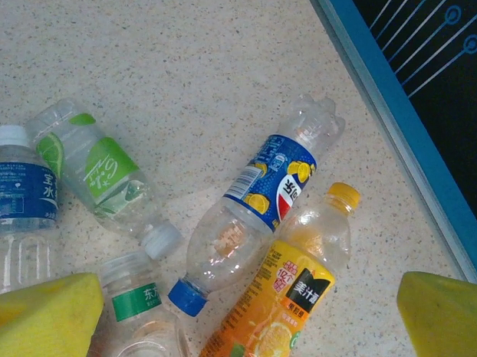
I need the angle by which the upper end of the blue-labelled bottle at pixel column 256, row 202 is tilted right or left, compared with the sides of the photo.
right by 35°
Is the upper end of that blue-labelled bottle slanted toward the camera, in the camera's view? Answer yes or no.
no
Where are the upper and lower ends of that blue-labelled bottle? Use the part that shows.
column 328, row 98 and column 181, row 309
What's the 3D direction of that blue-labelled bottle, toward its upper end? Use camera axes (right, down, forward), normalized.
(0.58, -0.79, 0.20)
